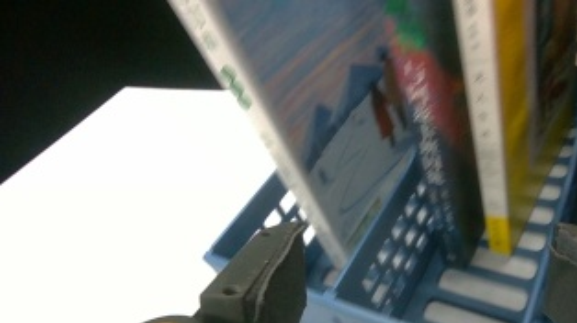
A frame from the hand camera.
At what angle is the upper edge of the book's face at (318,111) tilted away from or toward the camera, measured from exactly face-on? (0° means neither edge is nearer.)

toward by 3°

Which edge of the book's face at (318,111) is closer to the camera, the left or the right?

left

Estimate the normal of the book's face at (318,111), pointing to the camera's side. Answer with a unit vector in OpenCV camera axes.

(0.70, 0.11, -0.70)

